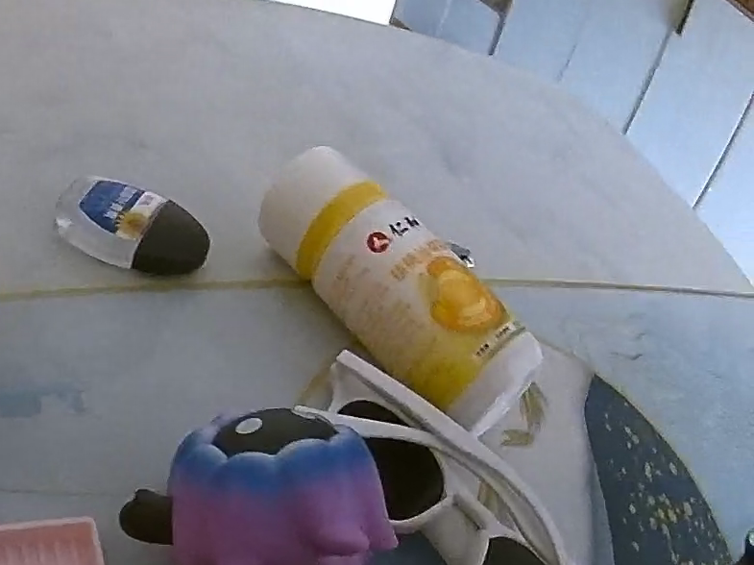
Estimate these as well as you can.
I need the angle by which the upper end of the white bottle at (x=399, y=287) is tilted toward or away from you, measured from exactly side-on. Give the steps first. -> Ends: upper (x=278, y=175); lower (x=508, y=408)
Axis, lower to upper (right, down, forward): x=-0.68, y=-0.65, z=0.35
Result: 20 deg away
